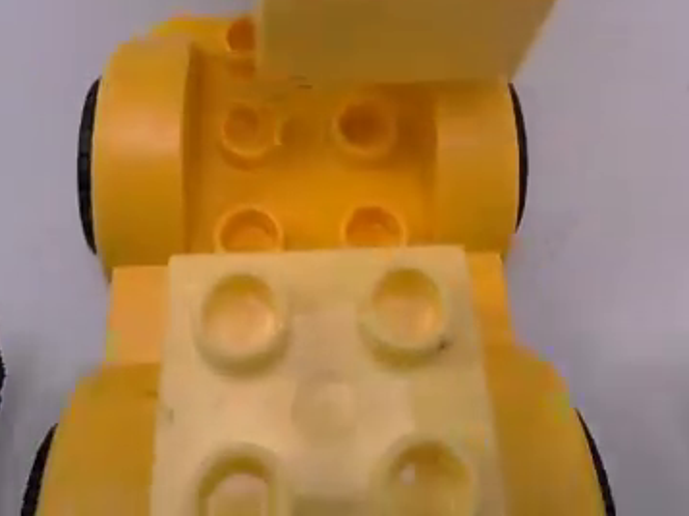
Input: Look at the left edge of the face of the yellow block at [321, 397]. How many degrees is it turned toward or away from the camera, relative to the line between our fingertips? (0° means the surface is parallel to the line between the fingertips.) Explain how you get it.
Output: Normal (right, down, forward): (0.00, -0.37, -0.93)
Line between the fingertips: (1.00, -0.01, -0.03)
Result: 2 degrees toward the camera.
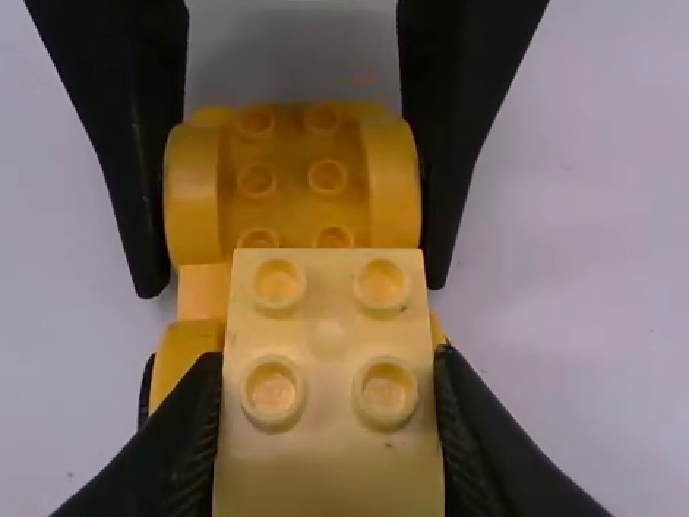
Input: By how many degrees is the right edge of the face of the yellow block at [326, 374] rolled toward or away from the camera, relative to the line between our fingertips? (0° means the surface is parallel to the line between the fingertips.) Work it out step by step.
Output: Normal (right, down, forward): (0.05, -0.36, -0.93)
Line between the fingertips: (1.00, -0.01, 0.02)
Result: 2 degrees away from the camera.
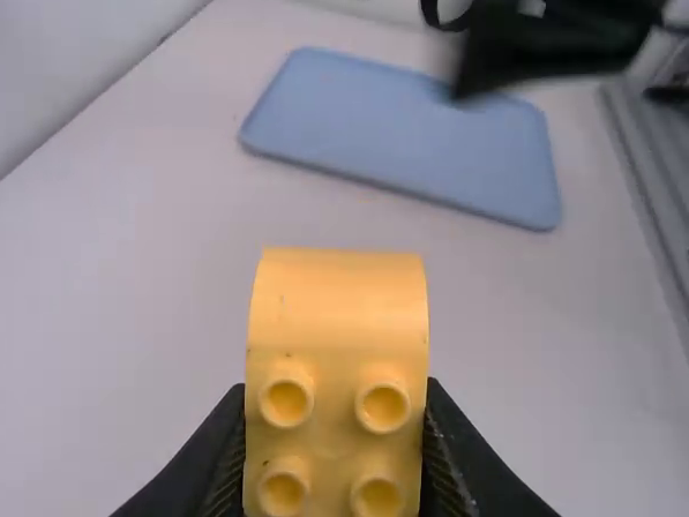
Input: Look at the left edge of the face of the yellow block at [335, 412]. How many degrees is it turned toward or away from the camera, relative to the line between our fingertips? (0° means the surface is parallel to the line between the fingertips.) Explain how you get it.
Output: Normal (right, down, forward): (0.05, 0.06, -1.00)
Line between the fingertips: (1.00, -0.01, 0.03)
Result: 1 degree toward the camera.
